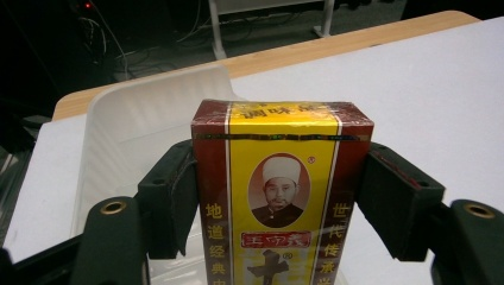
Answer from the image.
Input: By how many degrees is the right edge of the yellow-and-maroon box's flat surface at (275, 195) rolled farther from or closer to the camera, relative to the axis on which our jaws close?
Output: farther from the camera by 1°
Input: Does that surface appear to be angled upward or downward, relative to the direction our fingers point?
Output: downward
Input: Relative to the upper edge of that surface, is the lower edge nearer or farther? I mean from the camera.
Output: farther
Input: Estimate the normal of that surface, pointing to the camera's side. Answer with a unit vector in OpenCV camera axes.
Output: [0.01, 0.43, -0.90]
